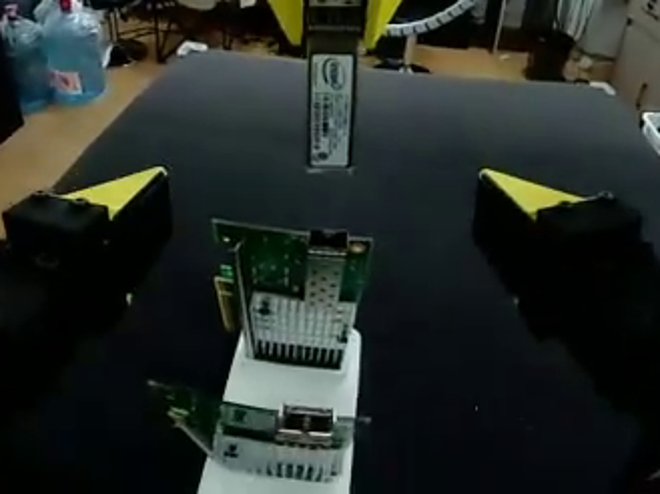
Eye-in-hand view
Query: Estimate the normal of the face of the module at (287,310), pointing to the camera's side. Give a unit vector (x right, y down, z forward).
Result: (-0.12, 0.72, -0.68)
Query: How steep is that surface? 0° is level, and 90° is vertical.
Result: 85 degrees.
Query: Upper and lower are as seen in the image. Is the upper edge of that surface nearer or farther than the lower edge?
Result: Nearer.
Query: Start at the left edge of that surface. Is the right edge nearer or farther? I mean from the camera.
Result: Nearer.
